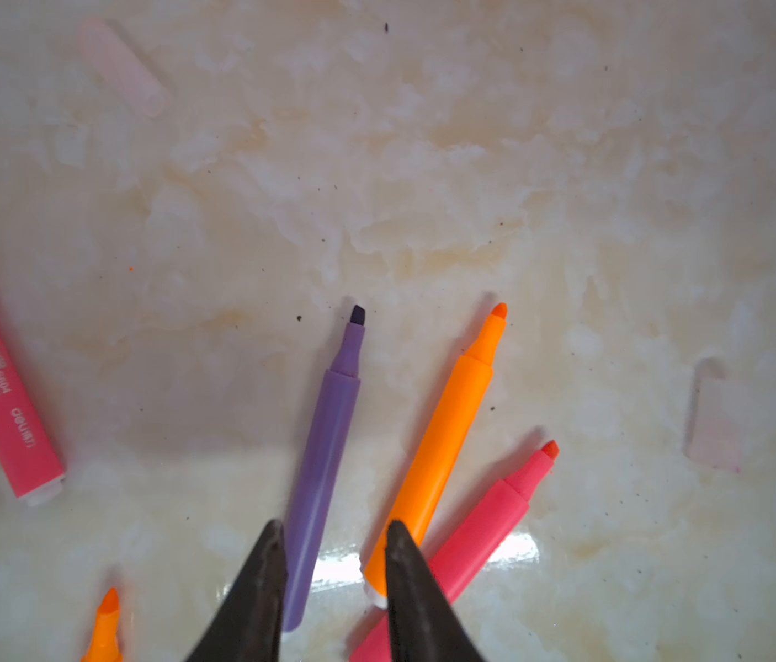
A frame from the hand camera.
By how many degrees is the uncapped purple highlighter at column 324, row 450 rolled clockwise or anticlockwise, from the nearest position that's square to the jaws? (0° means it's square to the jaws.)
17 deg clockwise
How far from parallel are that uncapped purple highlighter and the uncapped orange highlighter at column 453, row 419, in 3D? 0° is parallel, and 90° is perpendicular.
11 deg
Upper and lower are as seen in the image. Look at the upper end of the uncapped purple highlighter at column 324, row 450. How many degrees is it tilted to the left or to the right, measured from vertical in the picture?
14 deg to the right
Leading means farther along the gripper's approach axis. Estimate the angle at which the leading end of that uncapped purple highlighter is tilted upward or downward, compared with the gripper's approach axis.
60 deg upward
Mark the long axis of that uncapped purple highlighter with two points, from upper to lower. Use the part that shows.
column 359, row 305 and column 279, row 630
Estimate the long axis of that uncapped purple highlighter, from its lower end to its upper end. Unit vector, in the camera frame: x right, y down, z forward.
(0.24, -0.97, 0.10)
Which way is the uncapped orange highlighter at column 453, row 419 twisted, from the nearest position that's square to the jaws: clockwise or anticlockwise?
clockwise
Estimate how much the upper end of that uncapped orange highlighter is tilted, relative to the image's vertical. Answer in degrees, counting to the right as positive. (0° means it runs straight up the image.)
23
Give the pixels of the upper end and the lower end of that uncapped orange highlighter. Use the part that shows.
column 503, row 303 and column 401, row 541
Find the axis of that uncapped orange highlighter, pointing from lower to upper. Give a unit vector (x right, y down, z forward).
(0.42, -0.90, 0.14)
